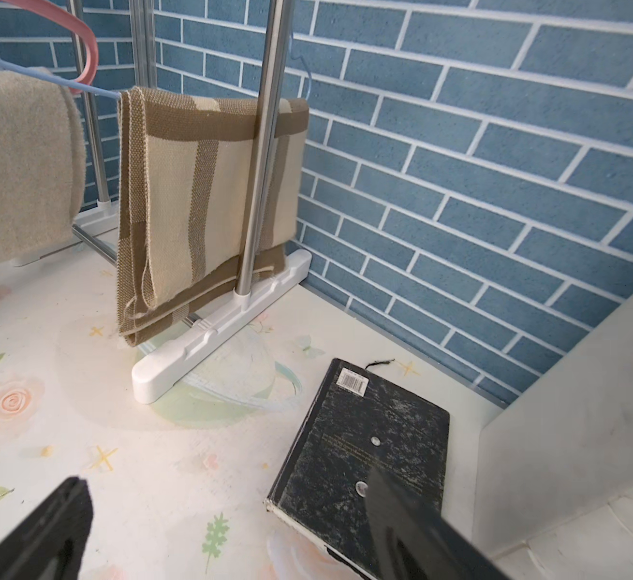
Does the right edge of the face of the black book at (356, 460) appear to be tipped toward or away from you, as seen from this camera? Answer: Away from me.
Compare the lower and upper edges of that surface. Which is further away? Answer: The upper edge.
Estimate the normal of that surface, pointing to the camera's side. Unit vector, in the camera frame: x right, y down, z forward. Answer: x=0.26, y=-0.77, z=-0.58
